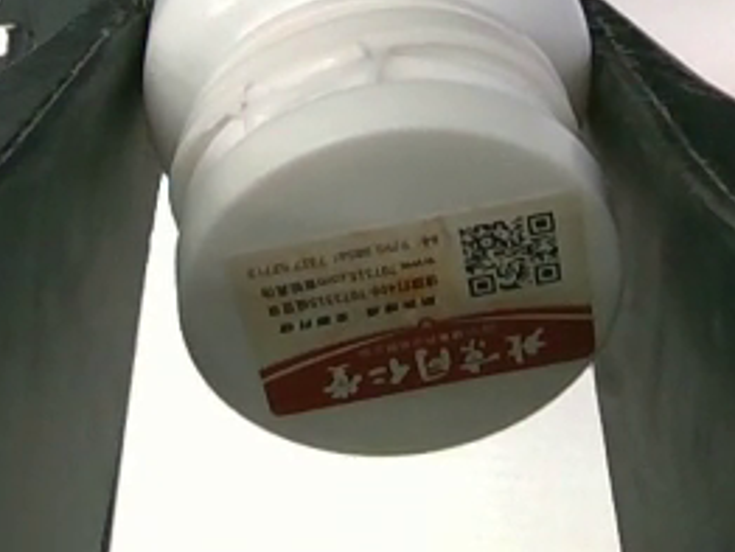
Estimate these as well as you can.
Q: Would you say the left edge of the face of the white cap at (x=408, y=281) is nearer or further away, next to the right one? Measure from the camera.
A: Nearer
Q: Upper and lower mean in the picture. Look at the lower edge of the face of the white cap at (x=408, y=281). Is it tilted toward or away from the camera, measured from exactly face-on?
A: Away from the camera
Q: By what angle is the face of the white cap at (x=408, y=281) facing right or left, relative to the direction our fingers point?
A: 7 deg right
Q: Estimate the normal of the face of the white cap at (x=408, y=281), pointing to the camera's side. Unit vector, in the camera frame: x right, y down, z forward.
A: (0.10, 0.69, -0.72)
